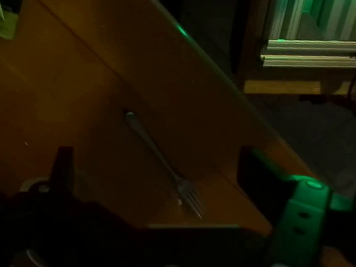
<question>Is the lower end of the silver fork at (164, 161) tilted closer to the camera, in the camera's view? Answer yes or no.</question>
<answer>No.</answer>
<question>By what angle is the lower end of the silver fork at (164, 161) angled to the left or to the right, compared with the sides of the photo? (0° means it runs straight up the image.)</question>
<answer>Right by 37°.</answer>
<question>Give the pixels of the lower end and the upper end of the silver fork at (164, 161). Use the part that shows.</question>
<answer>(205, 215) and (126, 112)</answer>
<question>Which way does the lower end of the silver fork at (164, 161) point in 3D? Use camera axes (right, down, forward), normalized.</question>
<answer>(0.50, 0.72, 0.48)</answer>
